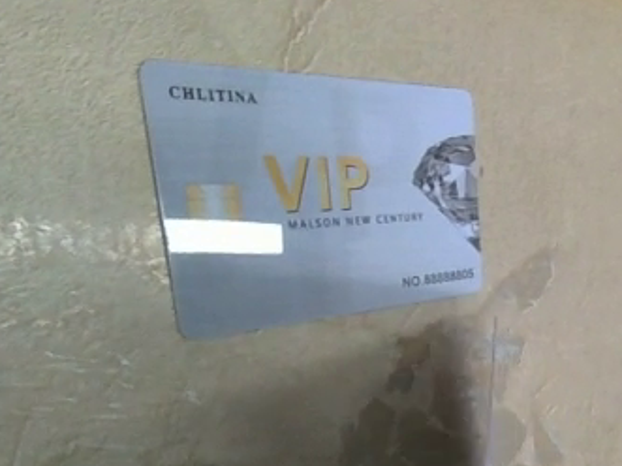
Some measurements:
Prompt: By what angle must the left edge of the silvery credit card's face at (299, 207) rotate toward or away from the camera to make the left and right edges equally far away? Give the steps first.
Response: Normal (right, down, forward): [0.51, -0.02, -0.86]
Result: turn it 30° away from the camera

